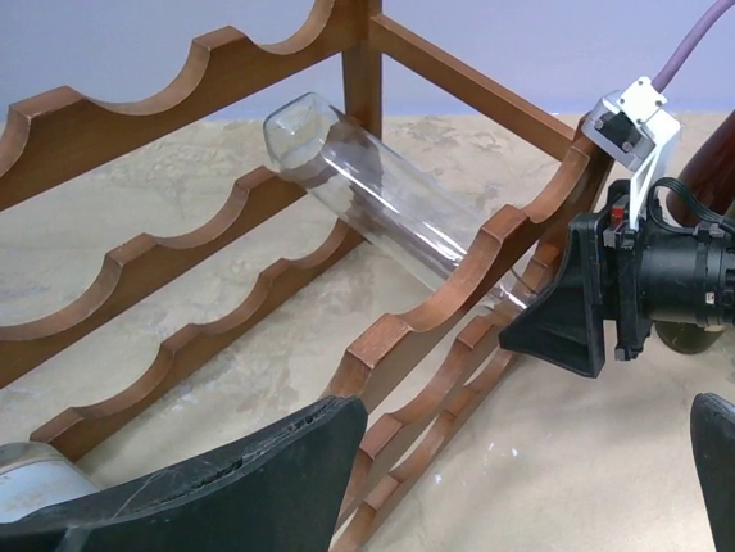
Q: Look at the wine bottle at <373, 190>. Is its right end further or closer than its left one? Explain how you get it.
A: Ends: right <462, 259>; left <270, 112>
Axis, left to right (right, down, forward): x=0.68, y=0.57, z=-0.46
Result: Closer.
